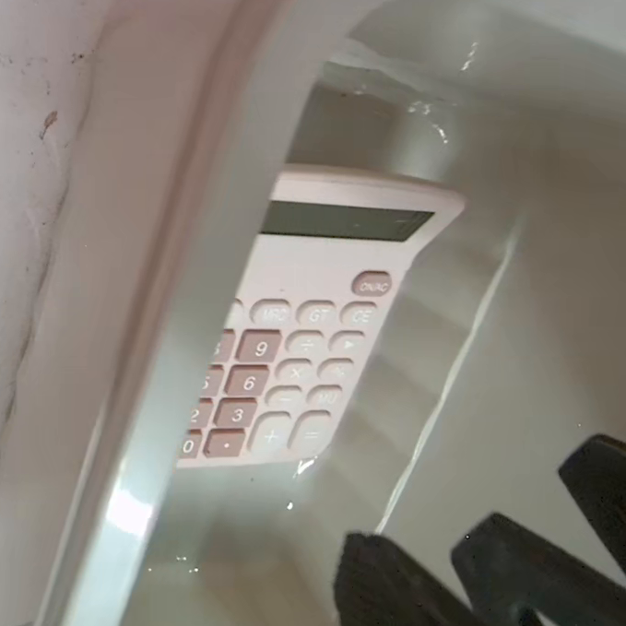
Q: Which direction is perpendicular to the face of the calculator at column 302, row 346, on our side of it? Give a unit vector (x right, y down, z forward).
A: x=0.51, y=0.55, z=-0.66
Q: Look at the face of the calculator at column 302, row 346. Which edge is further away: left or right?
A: right
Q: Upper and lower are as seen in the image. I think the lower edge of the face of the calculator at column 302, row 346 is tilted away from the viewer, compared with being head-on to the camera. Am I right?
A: yes
